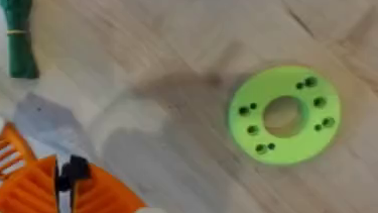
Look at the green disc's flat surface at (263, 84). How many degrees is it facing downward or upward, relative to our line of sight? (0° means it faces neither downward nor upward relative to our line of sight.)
Up by 3°
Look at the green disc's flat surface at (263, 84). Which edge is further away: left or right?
Right
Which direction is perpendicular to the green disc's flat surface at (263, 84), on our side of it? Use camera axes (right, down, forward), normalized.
[0.11, -0.01, -0.99]
